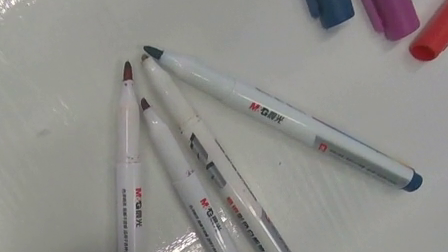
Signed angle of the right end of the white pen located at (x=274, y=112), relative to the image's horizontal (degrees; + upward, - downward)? -27
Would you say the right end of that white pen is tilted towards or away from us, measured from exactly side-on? Away.
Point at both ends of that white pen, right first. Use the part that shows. (x=419, y=186) and (x=144, y=47)
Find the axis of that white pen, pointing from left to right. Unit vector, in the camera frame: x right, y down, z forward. x=0.85, y=0.42, z=0.32
